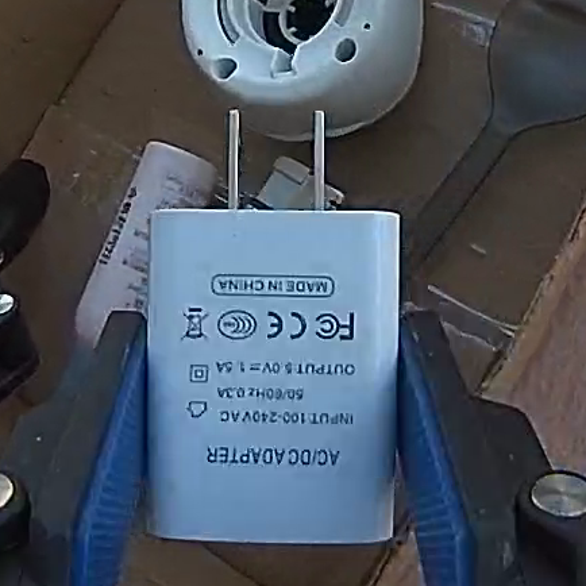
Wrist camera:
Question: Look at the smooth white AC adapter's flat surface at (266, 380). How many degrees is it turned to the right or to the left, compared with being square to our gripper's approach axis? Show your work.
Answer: Normal (right, down, forward): [0.00, -0.03, -1.00]
Fingers: [-0.03, -0.45, 0.89]
Result: 2 degrees left

